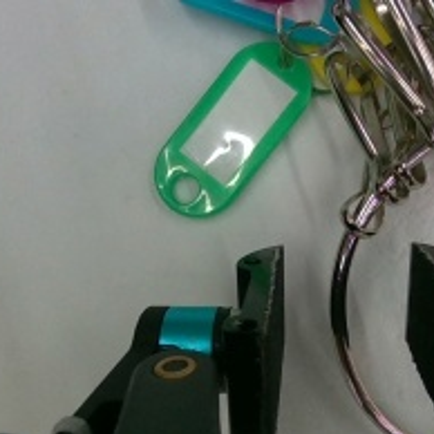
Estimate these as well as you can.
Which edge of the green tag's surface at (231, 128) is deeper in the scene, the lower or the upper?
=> Upper.
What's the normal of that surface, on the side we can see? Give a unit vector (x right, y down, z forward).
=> [-0.15, -0.11, -0.98]
